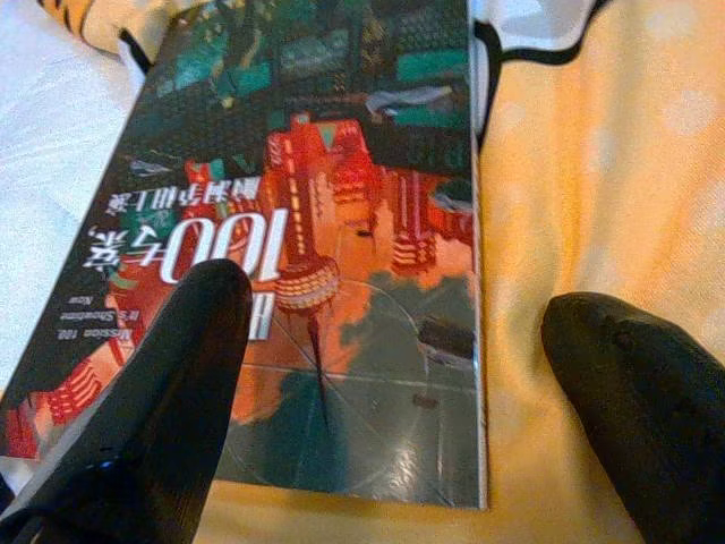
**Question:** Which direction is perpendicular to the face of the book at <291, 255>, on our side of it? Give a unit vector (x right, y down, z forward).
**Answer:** x=-0.30, y=-0.42, z=-0.86

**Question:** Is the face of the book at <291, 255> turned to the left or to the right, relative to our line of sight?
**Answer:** left

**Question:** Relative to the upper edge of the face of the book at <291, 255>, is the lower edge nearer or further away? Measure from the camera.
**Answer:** nearer

